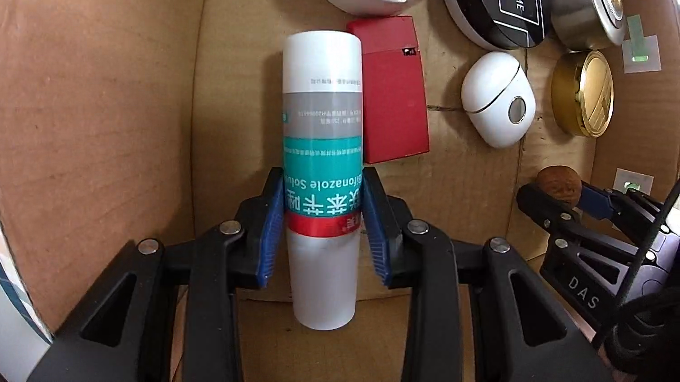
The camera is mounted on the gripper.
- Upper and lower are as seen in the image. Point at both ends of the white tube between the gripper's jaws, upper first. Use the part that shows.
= (x=323, y=30) and (x=322, y=329)
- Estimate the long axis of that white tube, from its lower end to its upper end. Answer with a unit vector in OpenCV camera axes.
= [0.01, -0.95, -0.32]
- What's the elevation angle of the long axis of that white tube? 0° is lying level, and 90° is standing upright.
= 1 degree
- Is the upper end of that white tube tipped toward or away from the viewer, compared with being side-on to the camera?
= Toward the viewer
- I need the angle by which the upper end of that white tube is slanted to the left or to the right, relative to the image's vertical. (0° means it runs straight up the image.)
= 0 degrees
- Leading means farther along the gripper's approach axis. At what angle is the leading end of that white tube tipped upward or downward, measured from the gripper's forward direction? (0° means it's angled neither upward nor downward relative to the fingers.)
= Upward by 75 degrees
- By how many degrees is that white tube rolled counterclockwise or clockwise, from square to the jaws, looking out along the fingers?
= 0 degrees
